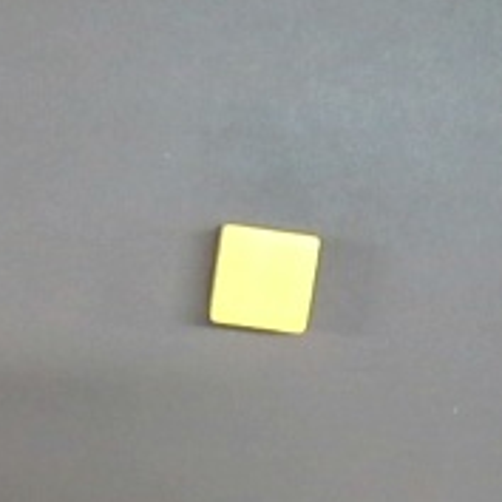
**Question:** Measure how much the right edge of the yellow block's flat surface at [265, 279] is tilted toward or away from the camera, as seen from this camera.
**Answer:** 1 degree away from the camera

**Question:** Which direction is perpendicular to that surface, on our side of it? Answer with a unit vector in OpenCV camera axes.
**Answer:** x=0.00, y=-0.01, z=-1.00

